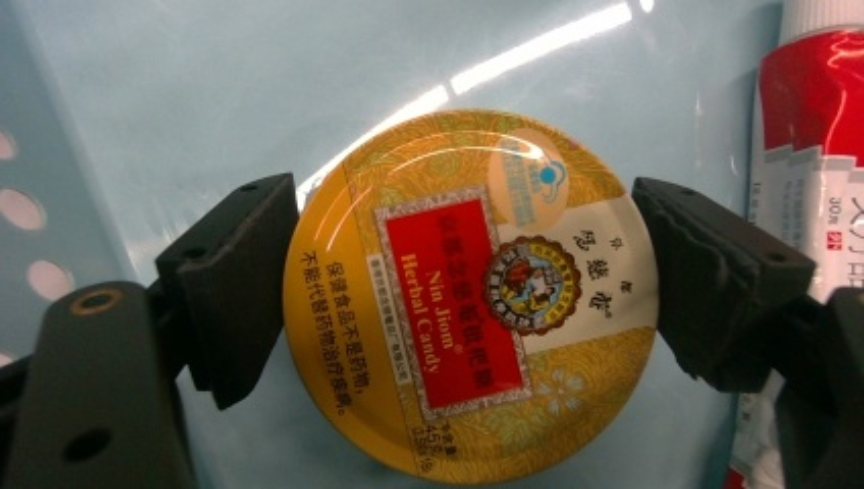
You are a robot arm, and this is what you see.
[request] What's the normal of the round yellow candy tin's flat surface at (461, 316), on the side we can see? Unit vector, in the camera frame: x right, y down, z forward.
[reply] (0.04, 0.04, -1.00)
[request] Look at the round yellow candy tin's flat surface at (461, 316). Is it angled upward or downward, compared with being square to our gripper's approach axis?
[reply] Up.
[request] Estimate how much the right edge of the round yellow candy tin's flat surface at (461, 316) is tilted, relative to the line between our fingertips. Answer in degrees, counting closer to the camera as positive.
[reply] -2
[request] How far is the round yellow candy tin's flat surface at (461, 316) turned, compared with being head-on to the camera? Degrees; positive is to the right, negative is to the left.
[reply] 6
